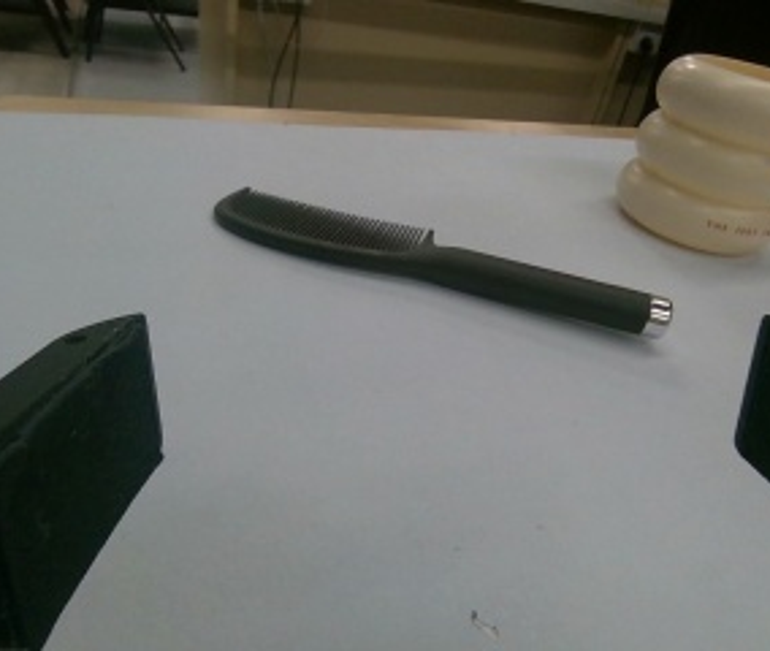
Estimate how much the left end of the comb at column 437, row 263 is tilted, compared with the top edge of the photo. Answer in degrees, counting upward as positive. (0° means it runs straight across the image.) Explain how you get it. Ends: left column 215, row 205; right column 669, row 324
Result: 15
